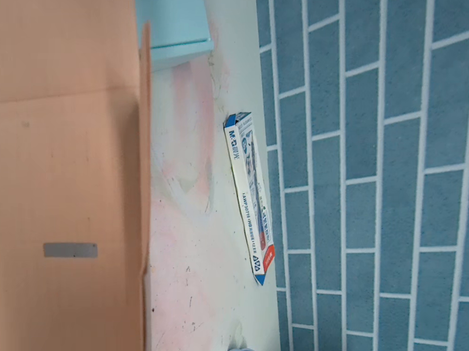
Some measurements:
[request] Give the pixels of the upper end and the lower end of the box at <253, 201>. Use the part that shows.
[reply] <237, 112> and <267, 283>
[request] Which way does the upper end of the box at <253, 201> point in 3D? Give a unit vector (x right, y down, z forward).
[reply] [-0.24, -0.94, -0.23]
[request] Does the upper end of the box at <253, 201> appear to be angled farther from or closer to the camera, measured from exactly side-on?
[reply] Closer.
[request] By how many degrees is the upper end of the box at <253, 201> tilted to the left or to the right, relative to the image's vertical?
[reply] Left by 10 degrees.
